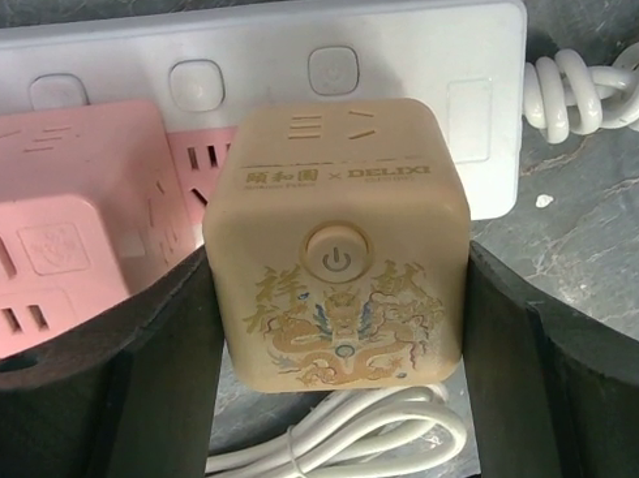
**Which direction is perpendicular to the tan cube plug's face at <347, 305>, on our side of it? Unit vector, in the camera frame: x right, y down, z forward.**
(-0.01, 0.44, -0.90)

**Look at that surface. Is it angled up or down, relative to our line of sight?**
down

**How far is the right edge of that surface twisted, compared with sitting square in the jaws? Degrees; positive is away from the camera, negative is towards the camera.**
2

